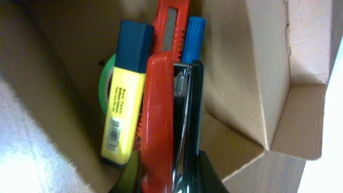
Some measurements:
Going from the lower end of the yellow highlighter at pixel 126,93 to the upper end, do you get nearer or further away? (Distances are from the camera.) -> nearer
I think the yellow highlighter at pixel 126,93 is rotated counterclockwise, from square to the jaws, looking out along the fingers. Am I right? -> no
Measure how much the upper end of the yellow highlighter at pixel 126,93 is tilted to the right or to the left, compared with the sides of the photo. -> 10 deg right
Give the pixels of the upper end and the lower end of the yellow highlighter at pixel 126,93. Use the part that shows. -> 138,22 and 114,167
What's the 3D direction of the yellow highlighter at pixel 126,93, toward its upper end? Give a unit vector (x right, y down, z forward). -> [0.22, -0.95, -0.22]
